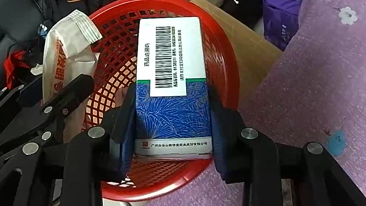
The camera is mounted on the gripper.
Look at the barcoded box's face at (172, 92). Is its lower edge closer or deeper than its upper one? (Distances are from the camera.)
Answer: Closer
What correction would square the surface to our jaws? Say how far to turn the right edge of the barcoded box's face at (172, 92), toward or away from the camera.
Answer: Turn it away from the camera by 2 degrees
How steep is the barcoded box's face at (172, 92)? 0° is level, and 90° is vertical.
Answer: 18 degrees
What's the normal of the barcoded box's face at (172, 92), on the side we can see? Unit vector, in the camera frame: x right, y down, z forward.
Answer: [0.03, -0.29, -0.96]
